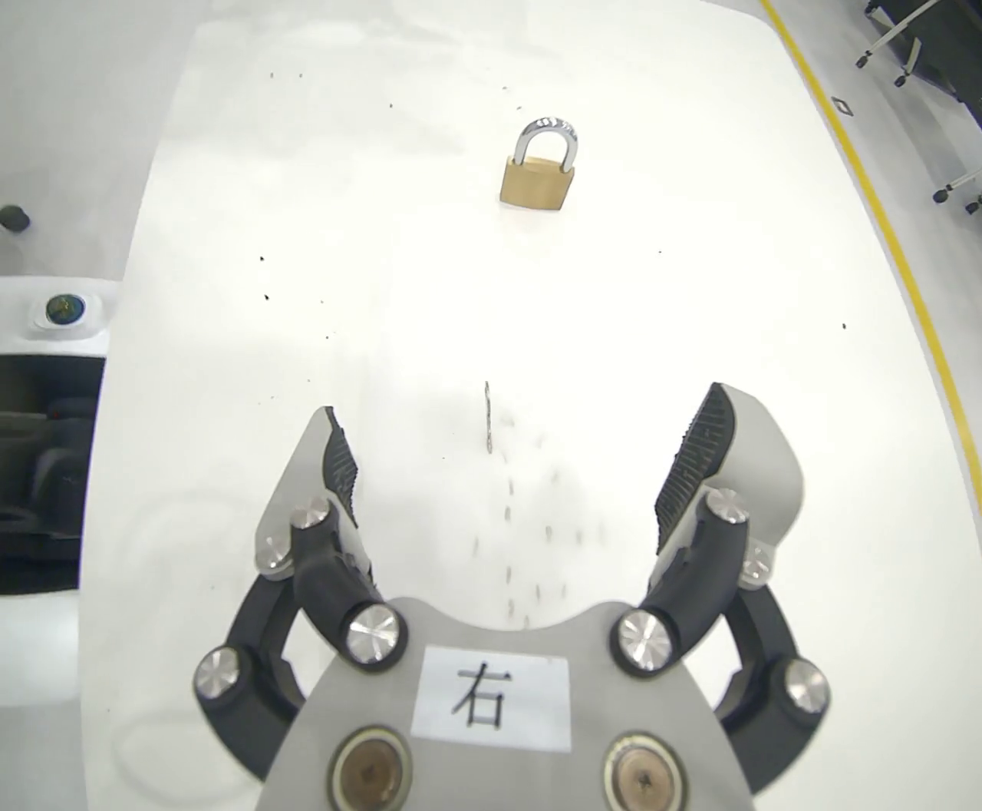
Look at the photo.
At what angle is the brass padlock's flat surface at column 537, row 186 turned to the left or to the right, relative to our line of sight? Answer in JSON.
{"direction": "none", "degrees": 0}
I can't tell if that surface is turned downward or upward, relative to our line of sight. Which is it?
Down
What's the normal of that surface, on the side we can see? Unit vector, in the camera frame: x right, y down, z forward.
(-0.06, 0.94, -0.34)
